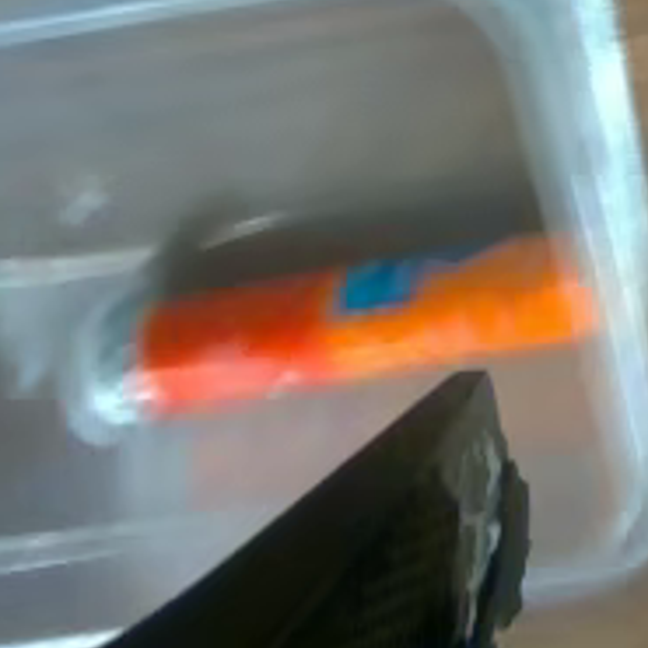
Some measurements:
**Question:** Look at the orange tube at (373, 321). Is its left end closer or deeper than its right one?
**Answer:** Deeper.

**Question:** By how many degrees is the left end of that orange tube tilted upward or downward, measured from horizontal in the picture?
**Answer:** Down by 11 deg.

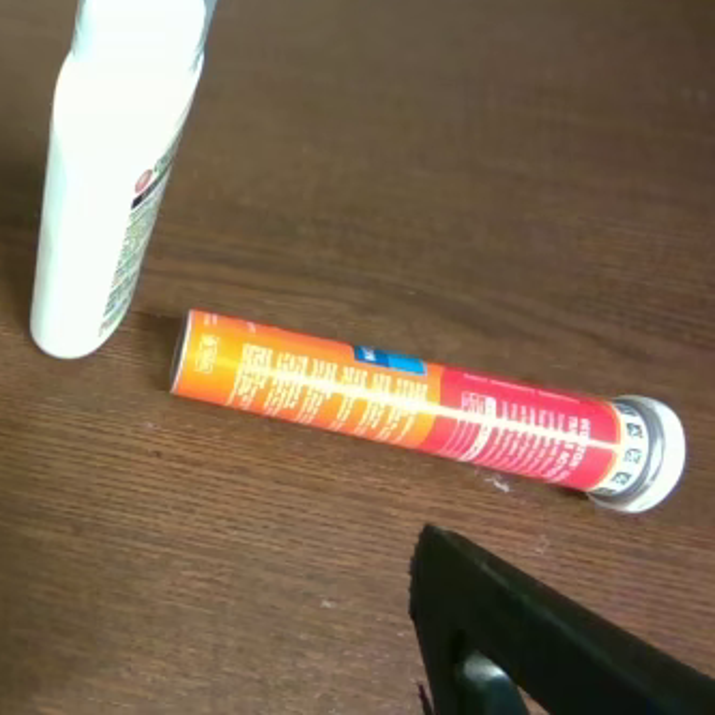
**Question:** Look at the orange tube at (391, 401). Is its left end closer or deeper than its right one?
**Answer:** Closer.

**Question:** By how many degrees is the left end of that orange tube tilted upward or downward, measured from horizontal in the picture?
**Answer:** Up by 14 deg.

